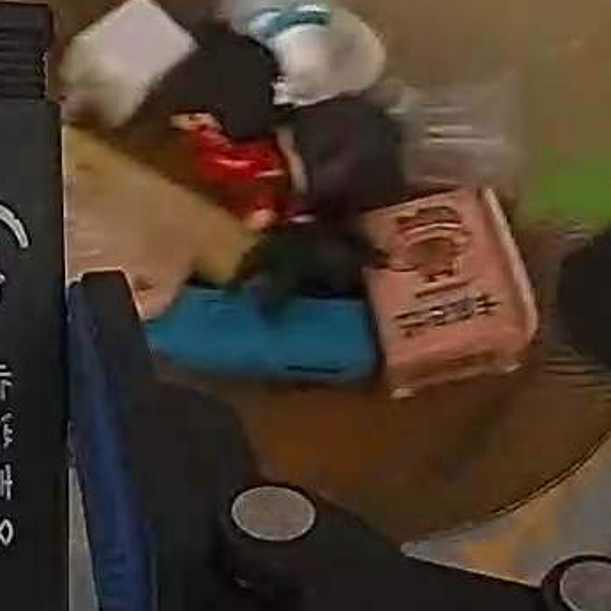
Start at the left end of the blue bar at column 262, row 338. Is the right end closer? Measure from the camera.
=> no
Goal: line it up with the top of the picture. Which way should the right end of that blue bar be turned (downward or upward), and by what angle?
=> turn it upward by 4 degrees
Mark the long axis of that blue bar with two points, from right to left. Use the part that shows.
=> column 381, row 345 and column 143, row 329
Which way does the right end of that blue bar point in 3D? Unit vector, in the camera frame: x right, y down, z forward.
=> [0.91, 0.08, 0.40]
